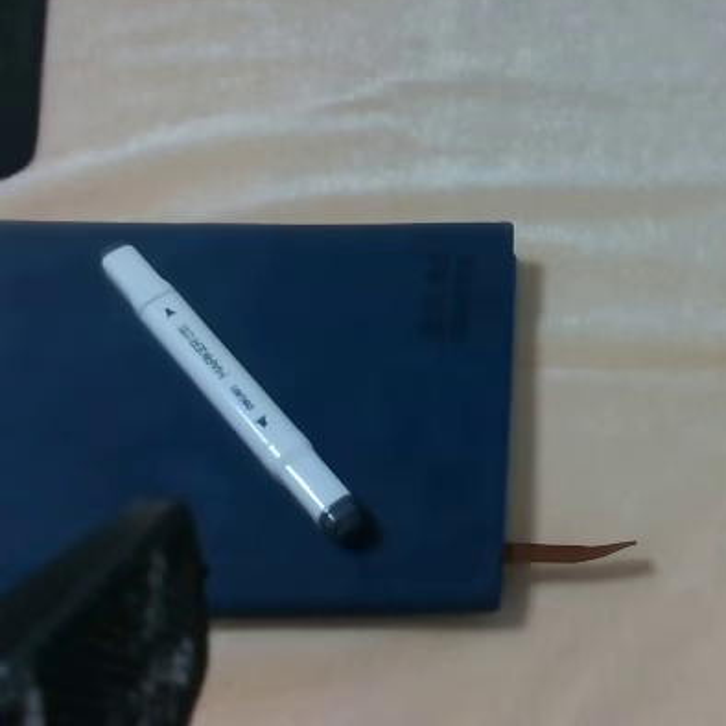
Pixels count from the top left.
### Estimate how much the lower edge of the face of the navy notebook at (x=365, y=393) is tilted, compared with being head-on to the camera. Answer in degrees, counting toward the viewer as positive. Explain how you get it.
Normal (right, down, forward): [-0.17, -0.53, -0.83]
Result: 31

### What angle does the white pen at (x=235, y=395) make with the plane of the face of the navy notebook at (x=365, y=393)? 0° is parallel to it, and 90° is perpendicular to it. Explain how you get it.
Ends: upper (x=109, y=249); lower (x=356, y=536)
Axis, lower to upper (right, down, forward): [-0.58, -0.62, 0.52]
Other normal: [-0.17, -0.53, -0.83]
Result: 1 deg

